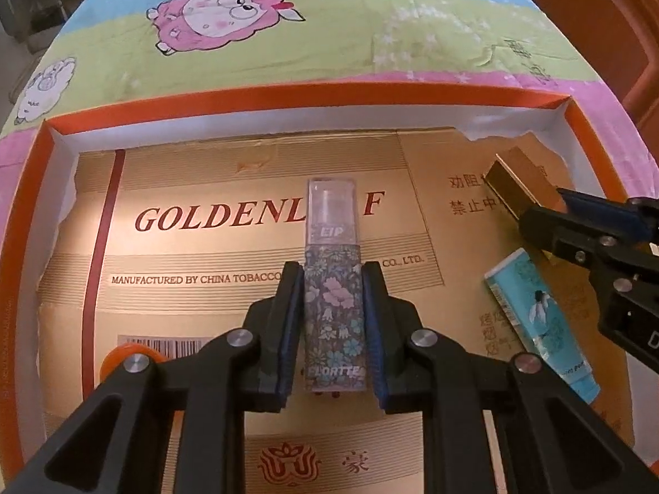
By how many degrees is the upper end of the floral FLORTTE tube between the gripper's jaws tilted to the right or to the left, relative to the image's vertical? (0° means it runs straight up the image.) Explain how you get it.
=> Ends: upper 333,177; lower 336,394
Result: To the left by 1 degree
